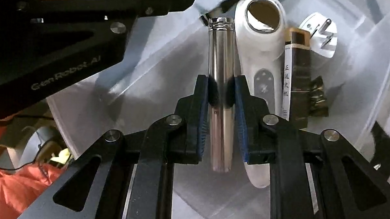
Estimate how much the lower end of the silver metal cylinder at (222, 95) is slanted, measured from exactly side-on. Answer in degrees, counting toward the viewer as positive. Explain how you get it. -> Ends: lower (222, 172); upper (221, 17)
Axis, upper to lower (right, down, forward): x=0.02, y=0.97, z=0.26
Result: -13
